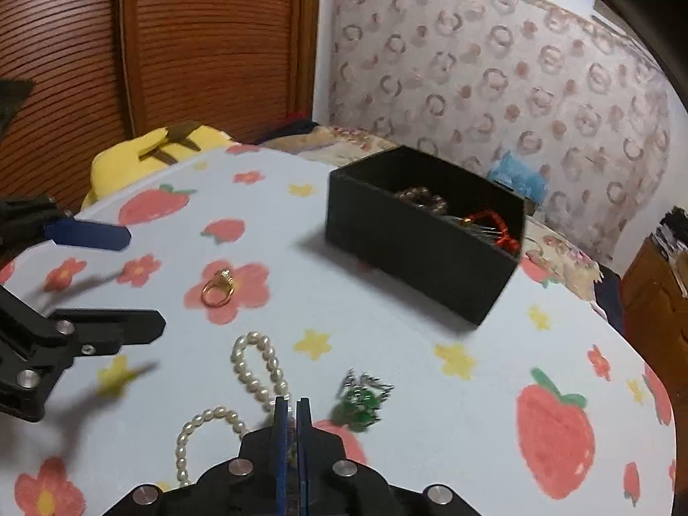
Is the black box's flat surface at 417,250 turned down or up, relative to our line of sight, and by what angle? down by 28 degrees
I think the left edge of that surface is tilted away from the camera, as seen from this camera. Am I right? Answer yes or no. yes
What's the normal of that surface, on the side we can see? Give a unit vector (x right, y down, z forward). [-0.54, 0.47, -0.70]
